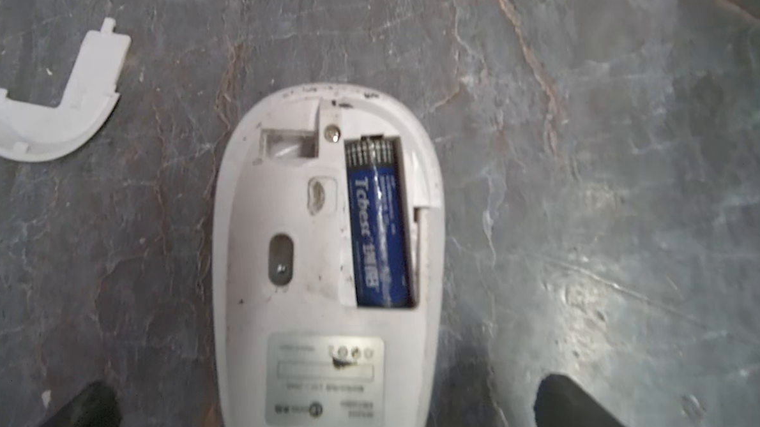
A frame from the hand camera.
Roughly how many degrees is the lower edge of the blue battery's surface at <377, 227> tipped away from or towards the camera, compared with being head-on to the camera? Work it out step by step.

Normal (right, down, forward): x=0.20, y=-0.11, z=-0.97
Result: 5° towards

